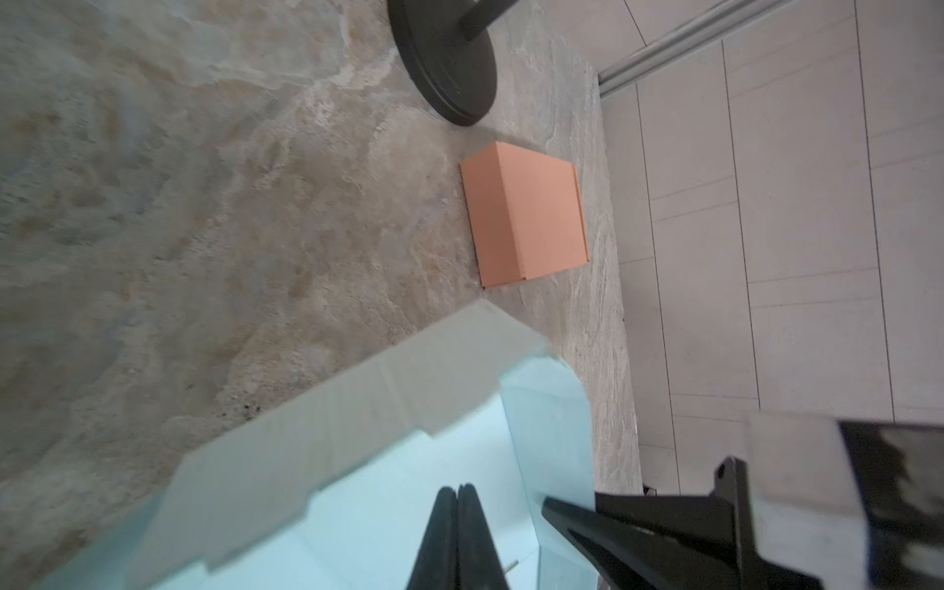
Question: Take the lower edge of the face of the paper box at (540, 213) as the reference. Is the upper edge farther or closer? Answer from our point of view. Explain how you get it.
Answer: Normal (right, down, forward): [0.76, -0.12, -0.63]
Result: Farther

